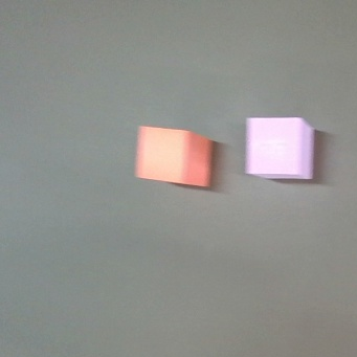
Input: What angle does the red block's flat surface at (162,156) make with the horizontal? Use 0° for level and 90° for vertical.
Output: 2 degrees
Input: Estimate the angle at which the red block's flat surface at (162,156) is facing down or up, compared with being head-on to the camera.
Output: 8 degrees up
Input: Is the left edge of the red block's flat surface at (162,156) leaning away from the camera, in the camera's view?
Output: Yep
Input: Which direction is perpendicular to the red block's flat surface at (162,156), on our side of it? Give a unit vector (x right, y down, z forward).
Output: x=-0.54, y=-0.07, z=-0.84
